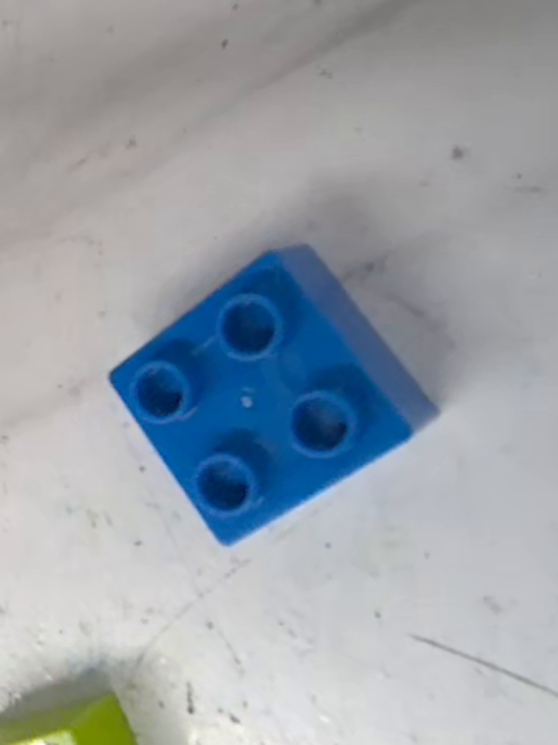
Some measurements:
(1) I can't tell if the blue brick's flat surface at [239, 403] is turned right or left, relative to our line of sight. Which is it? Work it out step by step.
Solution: Normal (right, down, forward): x=-0.23, y=0.05, z=-0.97
Result: left
